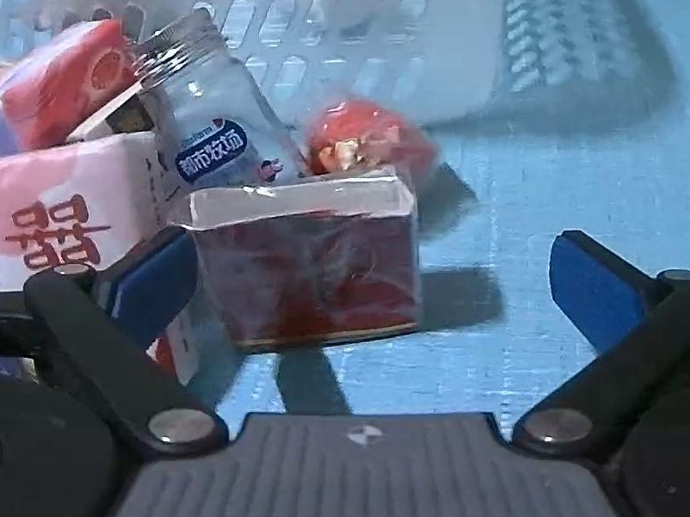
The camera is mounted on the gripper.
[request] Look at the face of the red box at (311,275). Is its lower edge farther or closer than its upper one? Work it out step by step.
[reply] Normal (right, down, forward): x=0.06, y=0.65, z=-0.76
Result: Farther.
